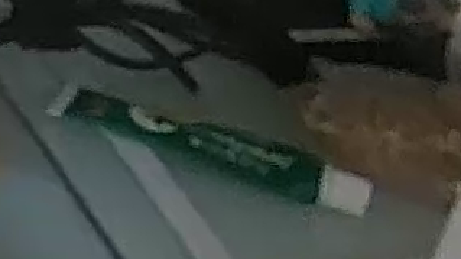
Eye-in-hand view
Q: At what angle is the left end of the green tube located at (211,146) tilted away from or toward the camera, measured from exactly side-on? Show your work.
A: Ends: left (51,96); right (368,203)
Axis, right to left (right, down, forward): [-0.95, -0.29, 0.06]
Result: 4° away
